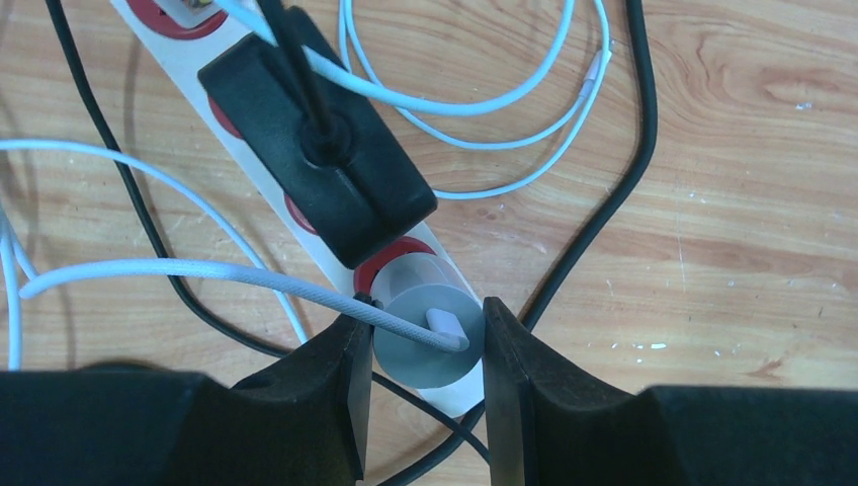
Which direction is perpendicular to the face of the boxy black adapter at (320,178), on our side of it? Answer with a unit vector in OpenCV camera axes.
x=0.11, y=0.15, z=-0.98
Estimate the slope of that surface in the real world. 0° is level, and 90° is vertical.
3°
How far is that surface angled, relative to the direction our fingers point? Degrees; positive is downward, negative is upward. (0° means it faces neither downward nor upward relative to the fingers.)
-41
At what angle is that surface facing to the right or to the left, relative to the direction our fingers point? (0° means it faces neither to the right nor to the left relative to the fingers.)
to the right by 11°
